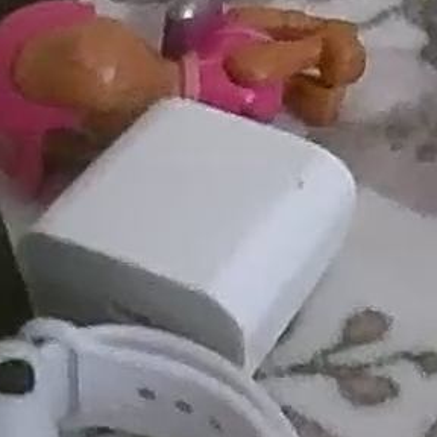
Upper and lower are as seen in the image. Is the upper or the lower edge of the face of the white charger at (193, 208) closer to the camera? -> lower
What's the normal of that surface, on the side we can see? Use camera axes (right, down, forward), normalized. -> (0.02, -0.71, -0.71)
